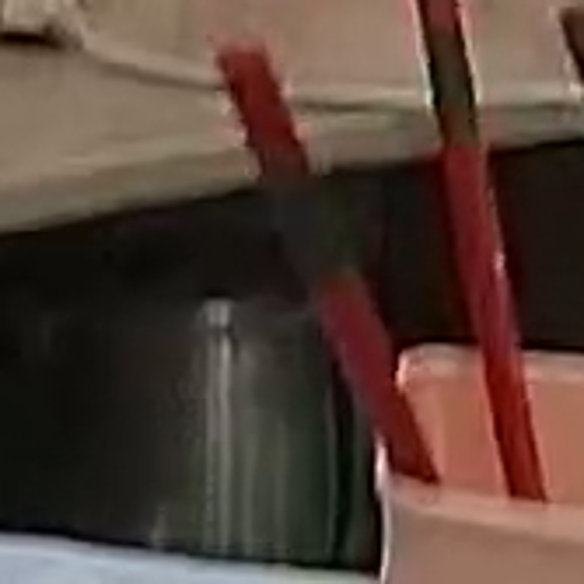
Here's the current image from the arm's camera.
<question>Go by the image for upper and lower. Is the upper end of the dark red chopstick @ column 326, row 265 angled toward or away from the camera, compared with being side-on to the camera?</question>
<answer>toward</answer>
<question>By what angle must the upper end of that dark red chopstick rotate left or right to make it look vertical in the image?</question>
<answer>turn it 23 degrees right</answer>
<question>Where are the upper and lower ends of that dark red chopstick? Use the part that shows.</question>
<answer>column 233, row 43 and column 420, row 487</answer>
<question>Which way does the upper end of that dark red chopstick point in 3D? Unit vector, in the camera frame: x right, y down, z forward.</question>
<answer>x=-0.35, y=-0.77, z=-0.53</answer>
